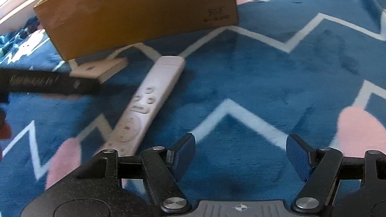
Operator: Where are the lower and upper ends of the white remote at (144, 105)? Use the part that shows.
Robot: (114, 159) and (177, 54)
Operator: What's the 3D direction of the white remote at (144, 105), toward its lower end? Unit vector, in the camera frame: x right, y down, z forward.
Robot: (-0.40, 0.80, -0.44)
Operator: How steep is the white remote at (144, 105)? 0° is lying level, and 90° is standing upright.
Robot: 4°.
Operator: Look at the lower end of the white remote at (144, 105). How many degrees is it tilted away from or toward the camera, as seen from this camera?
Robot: Toward by 22°.
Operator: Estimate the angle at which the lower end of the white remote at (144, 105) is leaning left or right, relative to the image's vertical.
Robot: Left by 31°.
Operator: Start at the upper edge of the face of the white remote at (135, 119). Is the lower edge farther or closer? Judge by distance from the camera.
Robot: Closer.
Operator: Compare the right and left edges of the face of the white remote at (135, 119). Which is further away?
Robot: Left.
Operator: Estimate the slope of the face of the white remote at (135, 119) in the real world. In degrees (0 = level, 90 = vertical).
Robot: 5°.
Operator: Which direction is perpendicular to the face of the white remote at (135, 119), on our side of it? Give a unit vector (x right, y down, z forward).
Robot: (-0.26, -0.54, -0.80)
